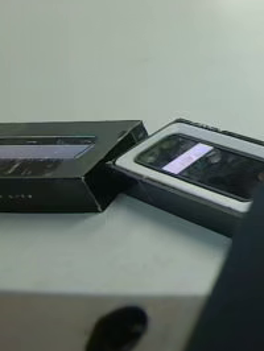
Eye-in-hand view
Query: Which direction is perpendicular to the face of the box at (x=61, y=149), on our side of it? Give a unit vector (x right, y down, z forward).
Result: (-0.36, -0.77, -0.53)
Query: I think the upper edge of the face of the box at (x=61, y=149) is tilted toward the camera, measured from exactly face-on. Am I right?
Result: No.
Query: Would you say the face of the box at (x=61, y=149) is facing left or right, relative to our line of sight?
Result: Left.
